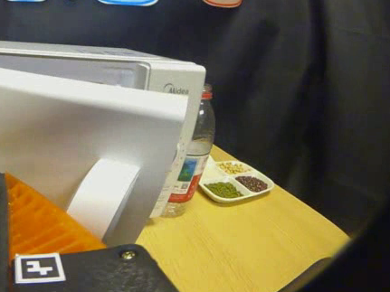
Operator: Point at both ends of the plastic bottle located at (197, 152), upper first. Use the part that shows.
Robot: (212, 84) and (171, 218)
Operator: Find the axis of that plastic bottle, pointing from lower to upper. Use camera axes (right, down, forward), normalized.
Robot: (0.21, -0.95, -0.25)
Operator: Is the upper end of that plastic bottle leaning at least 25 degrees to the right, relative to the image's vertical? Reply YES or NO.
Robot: NO
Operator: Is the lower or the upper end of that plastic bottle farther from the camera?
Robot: Lower.
